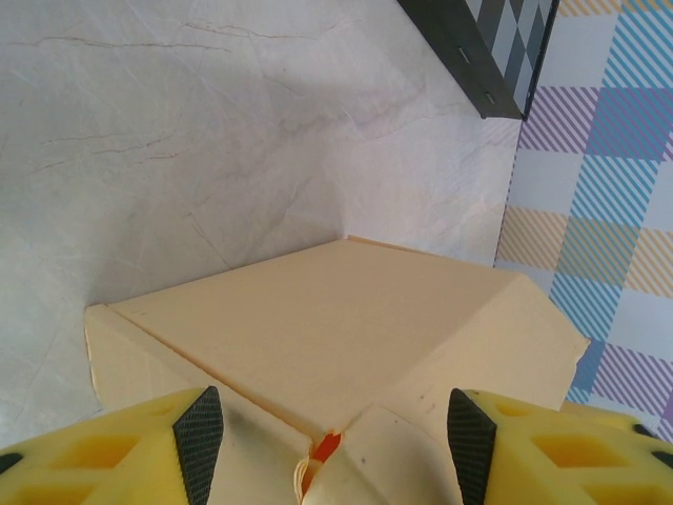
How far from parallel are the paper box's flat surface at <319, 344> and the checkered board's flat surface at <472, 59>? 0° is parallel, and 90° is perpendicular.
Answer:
17°.
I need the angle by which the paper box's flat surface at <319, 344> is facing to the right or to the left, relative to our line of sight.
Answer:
Right by 3°.
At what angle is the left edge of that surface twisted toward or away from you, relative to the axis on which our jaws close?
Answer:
Toward by 3°.
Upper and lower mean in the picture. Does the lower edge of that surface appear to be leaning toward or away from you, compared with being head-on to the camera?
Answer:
Toward.
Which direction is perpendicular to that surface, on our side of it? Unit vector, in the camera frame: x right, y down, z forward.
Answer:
x=0.04, y=-0.95, z=-0.30
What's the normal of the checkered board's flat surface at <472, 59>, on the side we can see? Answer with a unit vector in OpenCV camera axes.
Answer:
x=-0.24, y=0.97, z=0.08
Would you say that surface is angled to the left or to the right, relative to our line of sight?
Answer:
Left.
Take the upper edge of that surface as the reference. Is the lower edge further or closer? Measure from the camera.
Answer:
Further.
